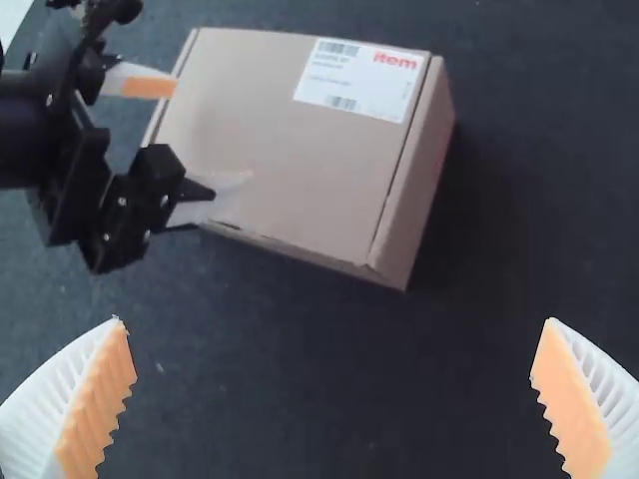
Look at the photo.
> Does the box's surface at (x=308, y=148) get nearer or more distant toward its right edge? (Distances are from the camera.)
Nearer.
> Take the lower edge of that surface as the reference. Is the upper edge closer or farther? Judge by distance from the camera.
Farther.
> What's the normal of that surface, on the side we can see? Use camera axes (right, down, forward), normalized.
(-0.31, -0.21, -0.93)
